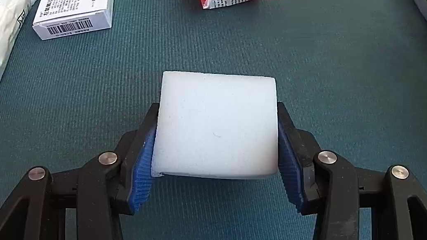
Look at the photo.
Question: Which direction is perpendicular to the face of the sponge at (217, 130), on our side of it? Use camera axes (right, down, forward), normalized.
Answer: [0.03, -0.30, -0.95]

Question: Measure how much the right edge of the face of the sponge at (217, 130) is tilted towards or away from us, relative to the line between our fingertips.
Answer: Away by 2 degrees

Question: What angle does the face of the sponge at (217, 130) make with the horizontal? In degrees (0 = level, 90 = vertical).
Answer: 4 degrees

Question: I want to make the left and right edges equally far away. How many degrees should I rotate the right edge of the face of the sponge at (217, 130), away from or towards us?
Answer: Turn it towards us by 3 degrees

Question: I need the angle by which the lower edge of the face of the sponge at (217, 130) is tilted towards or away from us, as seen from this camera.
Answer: Towards by 15 degrees

